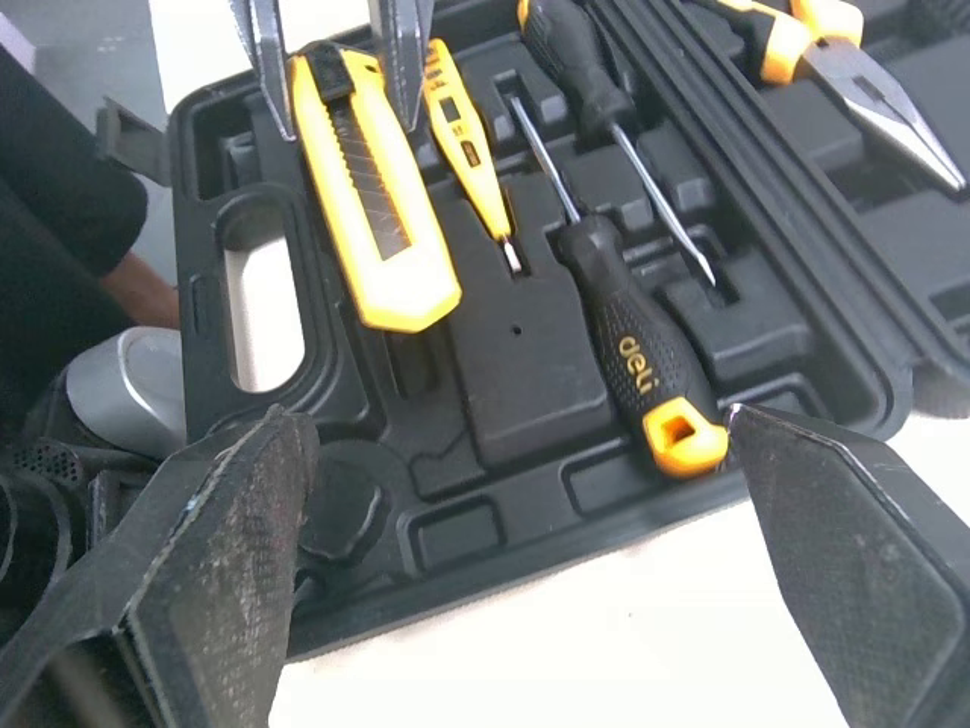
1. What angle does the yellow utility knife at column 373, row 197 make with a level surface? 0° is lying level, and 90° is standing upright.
5°
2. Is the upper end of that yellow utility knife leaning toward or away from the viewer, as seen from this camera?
away
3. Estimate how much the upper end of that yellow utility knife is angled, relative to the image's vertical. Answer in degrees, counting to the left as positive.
17
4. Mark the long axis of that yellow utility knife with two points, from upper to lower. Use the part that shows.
column 324, row 43 and column 415, row 331
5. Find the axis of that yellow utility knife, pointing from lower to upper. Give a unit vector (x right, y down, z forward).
x=-0.30, y=-0.78, z=0.55
